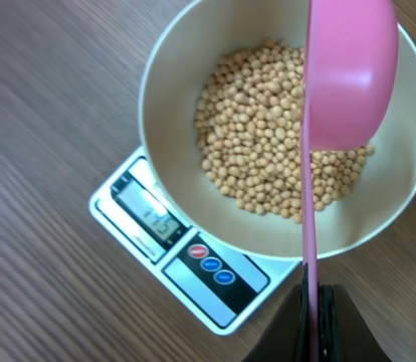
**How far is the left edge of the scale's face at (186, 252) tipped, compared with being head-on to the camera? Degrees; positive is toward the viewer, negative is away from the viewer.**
-21

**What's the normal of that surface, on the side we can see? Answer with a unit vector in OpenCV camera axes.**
[-0.31, -0.01, -0.95]

